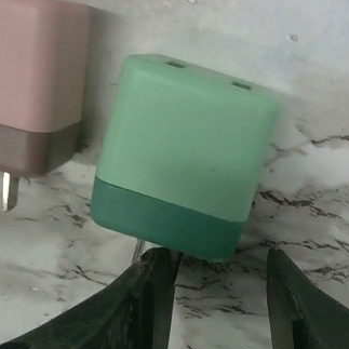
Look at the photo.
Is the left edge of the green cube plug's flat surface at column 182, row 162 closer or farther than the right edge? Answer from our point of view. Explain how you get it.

Normal (right, down, forward): [-0.19, 0.22, -0.96]
Result: Farther.

